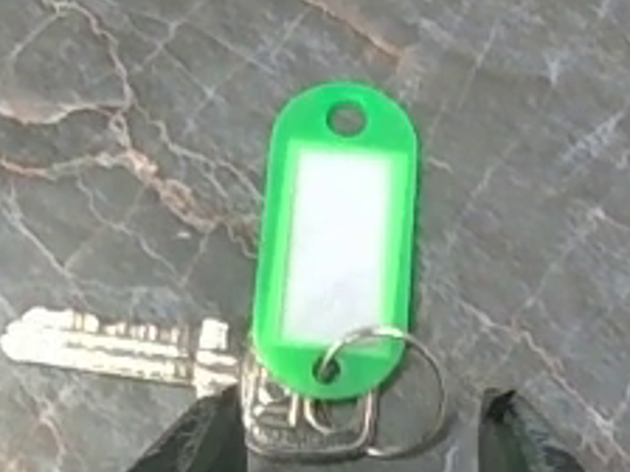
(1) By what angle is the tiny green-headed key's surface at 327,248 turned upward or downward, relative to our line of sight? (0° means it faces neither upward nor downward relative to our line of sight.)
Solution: upward by 20°
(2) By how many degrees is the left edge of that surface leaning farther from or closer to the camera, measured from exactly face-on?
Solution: closer to the camera by 4°
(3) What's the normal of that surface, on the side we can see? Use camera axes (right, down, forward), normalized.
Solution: (0.06, -0.34, -0.94)
